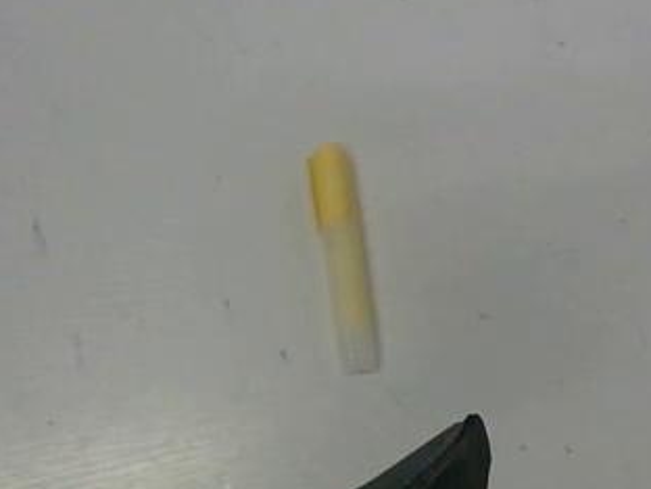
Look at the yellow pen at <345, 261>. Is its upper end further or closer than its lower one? further
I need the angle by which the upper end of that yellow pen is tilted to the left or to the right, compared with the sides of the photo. to the left by 9 deg
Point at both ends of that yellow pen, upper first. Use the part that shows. <326, 144> and <364, 373>
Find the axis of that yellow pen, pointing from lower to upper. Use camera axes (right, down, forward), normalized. (-0.13, -0.97, 0.20)
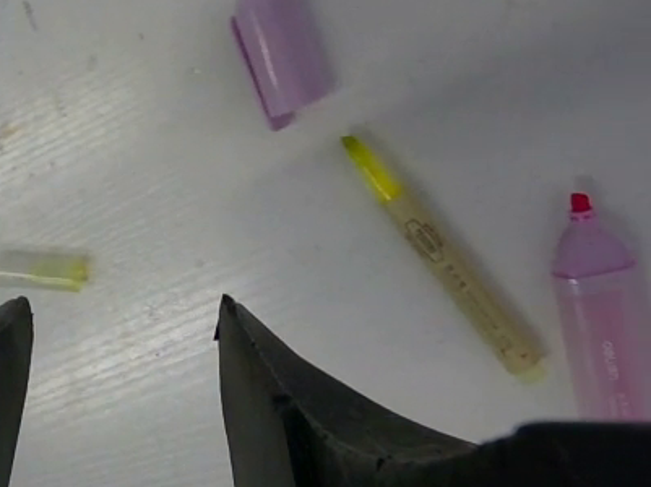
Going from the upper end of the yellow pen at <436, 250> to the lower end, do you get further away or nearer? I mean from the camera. further away
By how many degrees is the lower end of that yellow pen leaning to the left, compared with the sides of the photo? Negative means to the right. -38
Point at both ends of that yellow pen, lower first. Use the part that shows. <536, 378> and <346, 135>
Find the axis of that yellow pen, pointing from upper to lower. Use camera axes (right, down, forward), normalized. (0.59, 0.76, 0.27)
